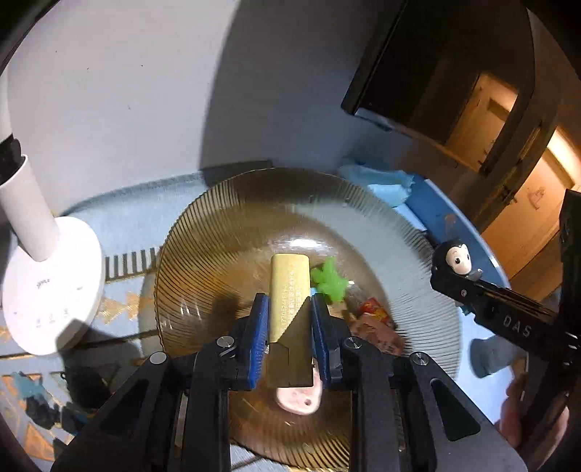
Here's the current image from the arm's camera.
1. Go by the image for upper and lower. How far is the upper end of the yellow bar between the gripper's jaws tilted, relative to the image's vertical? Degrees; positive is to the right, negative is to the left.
-1
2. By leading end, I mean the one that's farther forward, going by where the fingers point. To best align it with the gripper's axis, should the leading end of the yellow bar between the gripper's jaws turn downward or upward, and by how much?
Turn it down by 40°.
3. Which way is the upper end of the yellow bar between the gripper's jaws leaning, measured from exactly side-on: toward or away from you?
Away.
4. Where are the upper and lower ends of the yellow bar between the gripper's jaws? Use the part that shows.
(288, 253) and (290, 387)
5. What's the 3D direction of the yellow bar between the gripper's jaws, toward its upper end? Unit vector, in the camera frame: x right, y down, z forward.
[-0.02, -0.81, 0.59]
